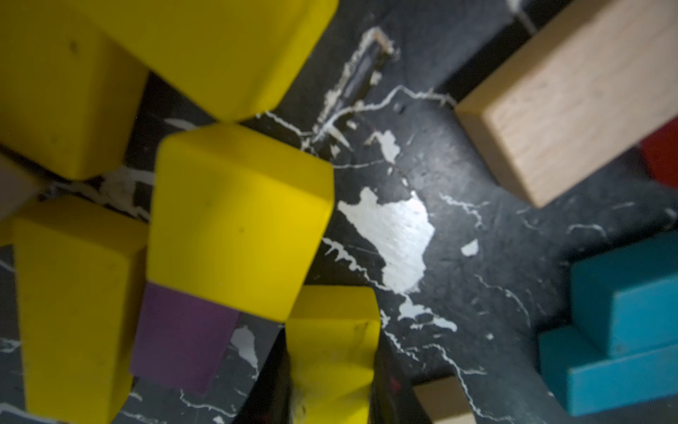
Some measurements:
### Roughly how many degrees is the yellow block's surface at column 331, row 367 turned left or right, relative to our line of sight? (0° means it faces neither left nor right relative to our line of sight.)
right by 3 degrees

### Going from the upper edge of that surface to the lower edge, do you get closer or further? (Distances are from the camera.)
further

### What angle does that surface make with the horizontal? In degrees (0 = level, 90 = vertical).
3 degrees

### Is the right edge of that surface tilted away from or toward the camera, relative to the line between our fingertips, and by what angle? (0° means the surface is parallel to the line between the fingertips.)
away by 2 degrees

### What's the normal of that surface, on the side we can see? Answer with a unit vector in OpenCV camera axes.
x=0.06, y=0.38, z=-0.92

